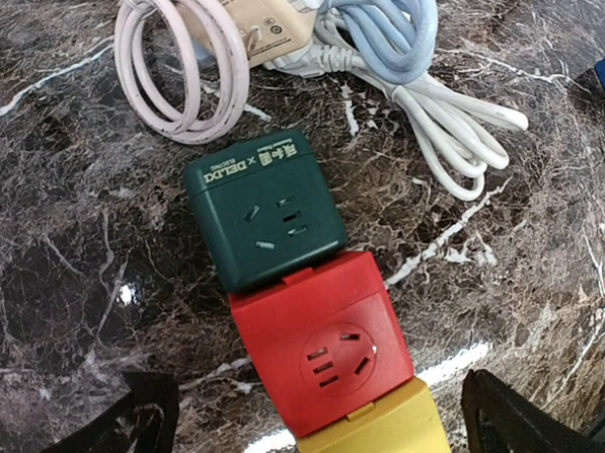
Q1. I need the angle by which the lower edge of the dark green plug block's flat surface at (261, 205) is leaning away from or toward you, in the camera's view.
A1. 10 degrees toward

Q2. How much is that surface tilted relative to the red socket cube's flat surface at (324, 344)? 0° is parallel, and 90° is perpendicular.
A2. 2 degrees

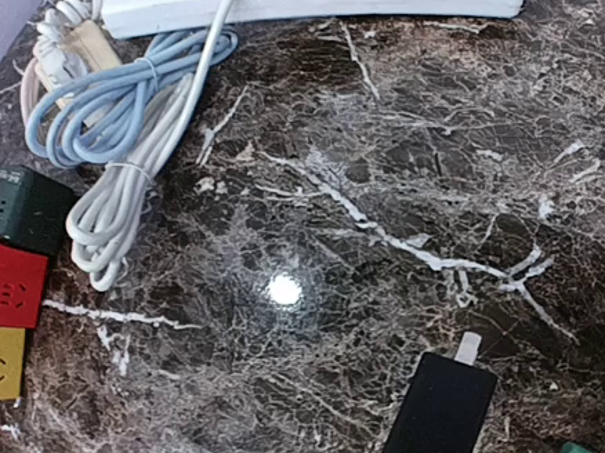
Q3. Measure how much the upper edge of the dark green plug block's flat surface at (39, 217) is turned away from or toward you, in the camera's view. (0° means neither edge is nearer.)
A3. 7 degrees toward

